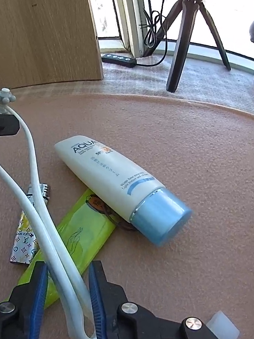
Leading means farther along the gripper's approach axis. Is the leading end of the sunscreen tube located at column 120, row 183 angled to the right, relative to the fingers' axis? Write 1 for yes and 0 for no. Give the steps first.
Ends: left column 60, row 136; right column 177, row 233
Axis, right to left (right, down, forward): x=-0.69, y=-0.51, z=0.51
Fingers: x=-0.27, y=-0.06, z=0.96
Result: 0

